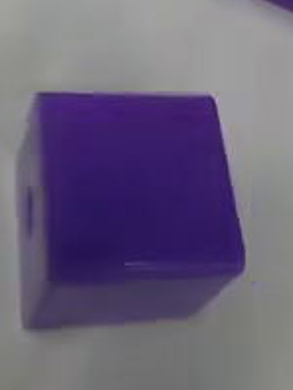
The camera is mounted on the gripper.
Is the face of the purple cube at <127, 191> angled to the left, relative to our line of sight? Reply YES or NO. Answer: NO
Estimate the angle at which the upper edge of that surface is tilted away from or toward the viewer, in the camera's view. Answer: Away by 24 degrees.
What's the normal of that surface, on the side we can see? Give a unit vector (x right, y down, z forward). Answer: [0.23, -0.39, -0.89]
